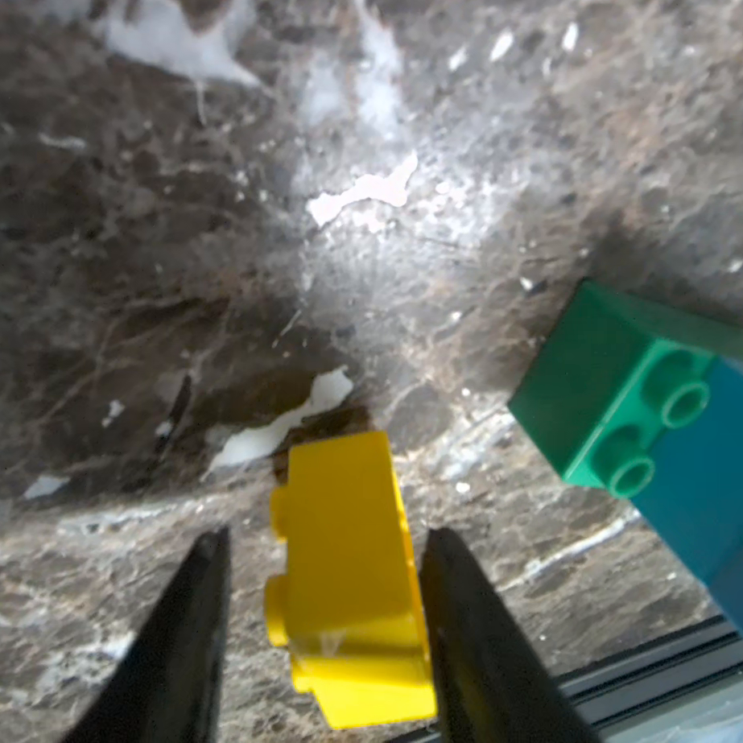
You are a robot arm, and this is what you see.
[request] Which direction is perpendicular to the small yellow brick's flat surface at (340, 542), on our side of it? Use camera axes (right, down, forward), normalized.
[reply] (-0.08, -0.68, -0.73)
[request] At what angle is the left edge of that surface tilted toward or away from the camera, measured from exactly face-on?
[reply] away from the camera by 8°
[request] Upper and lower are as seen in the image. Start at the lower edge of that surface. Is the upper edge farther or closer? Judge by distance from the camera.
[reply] farther
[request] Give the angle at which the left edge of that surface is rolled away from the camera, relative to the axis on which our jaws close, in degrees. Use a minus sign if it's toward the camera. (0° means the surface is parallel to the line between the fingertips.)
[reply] 8
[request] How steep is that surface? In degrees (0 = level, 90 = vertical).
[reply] 86°
